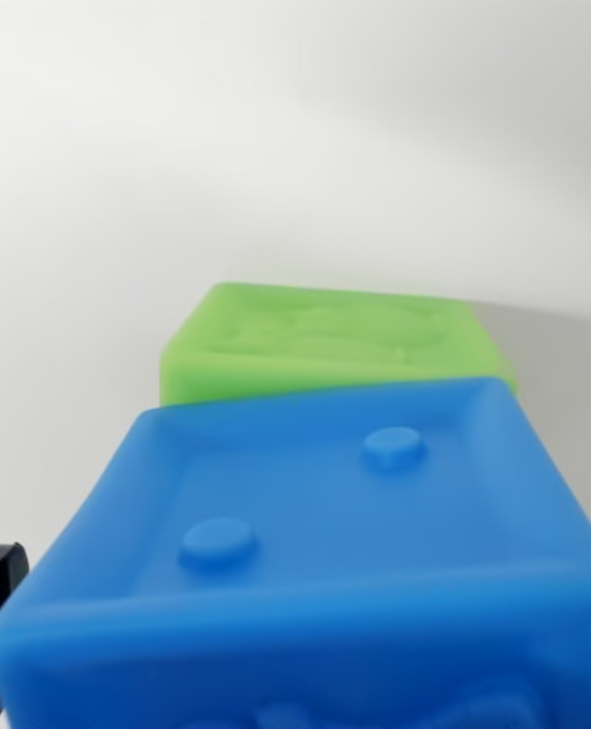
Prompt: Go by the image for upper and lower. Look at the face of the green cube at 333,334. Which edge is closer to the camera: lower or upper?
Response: lower

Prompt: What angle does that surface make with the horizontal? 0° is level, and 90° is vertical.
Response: 88 degrees

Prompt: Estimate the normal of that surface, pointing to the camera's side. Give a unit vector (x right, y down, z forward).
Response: x=0.05, y=-0.94, z=-0.33

